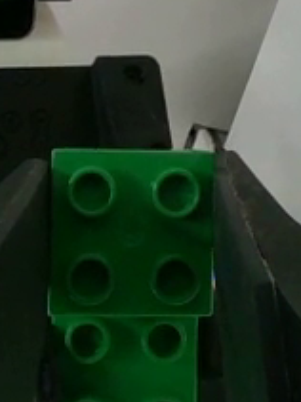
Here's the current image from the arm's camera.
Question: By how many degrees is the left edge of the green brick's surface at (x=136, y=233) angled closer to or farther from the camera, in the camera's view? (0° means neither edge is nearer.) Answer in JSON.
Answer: {"direction": "closer", "degrees": 1}

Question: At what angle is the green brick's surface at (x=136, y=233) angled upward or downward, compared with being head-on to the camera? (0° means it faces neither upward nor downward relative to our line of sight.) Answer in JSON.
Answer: {"direction": "down", "degrees": 16}

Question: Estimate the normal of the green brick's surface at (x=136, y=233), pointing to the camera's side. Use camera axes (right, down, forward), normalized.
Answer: (0.04, 0.24, -0.97)

